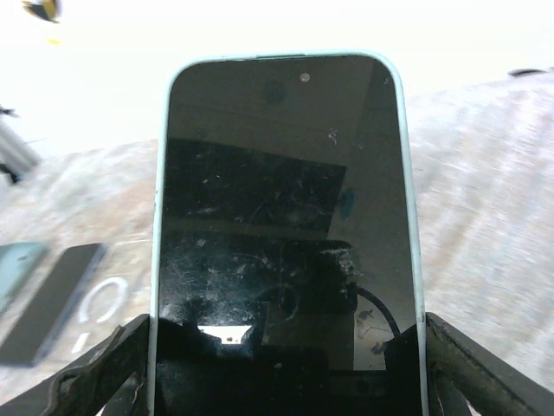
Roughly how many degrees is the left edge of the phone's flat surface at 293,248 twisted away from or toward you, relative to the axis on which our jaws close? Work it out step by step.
Normal (right, down, forward): x=-0.02, y=-0.22, z=-0.98
Line between the fingertips: x=1.00, y=-0.01, z=-0.03
Result: 0 deg

